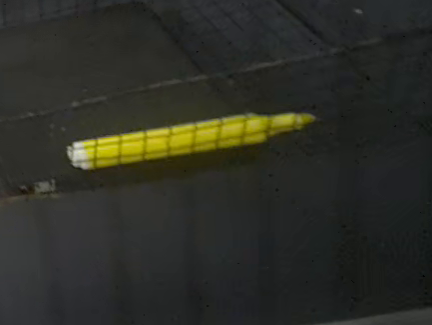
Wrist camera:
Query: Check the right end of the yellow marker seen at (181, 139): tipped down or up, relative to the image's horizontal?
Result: up
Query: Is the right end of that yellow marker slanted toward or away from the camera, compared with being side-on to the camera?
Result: away
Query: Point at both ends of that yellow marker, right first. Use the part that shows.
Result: (315, 118) and (68, 158)
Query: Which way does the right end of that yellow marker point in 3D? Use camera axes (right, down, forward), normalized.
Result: [0.87, -0.23, 0.43]
